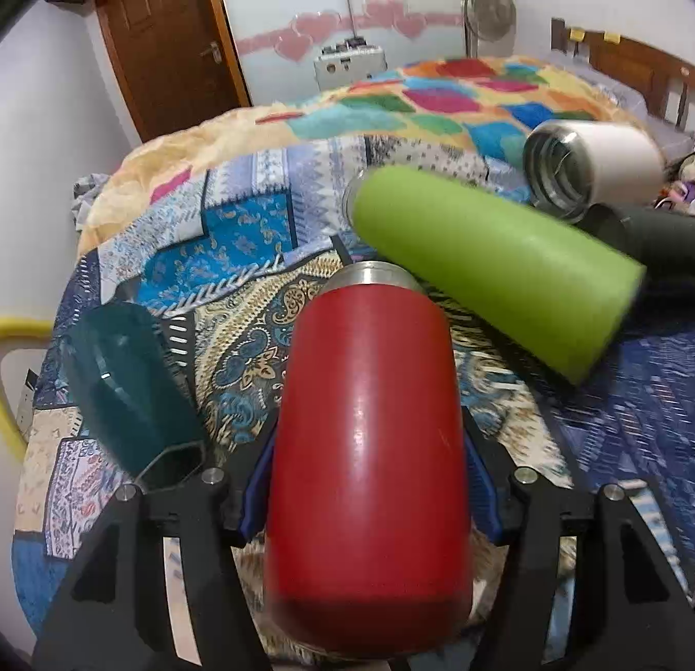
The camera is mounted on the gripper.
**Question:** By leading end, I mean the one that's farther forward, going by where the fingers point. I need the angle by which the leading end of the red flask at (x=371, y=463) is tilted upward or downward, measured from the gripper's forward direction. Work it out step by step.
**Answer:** Ends: upper (x=375, y=261); lower (x=367, y=658)
Axis, lower to upper (right, down, forward): [0.06, -0.81, 0.58]
Fingers: [0.06, -0.27, 0.96]
Result: upward by 38°

